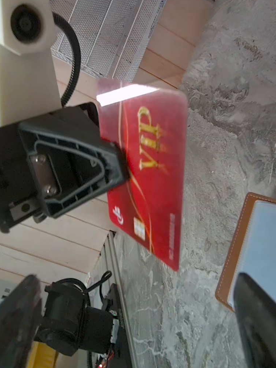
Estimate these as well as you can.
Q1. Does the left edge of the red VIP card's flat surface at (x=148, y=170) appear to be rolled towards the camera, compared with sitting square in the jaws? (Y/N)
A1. N

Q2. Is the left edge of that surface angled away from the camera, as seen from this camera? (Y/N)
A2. Y

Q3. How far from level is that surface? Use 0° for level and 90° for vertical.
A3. 48 deg

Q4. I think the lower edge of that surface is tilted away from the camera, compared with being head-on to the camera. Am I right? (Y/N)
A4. Y

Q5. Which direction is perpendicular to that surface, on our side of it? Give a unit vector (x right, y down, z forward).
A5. (-0.72, 0.39, -0.58)

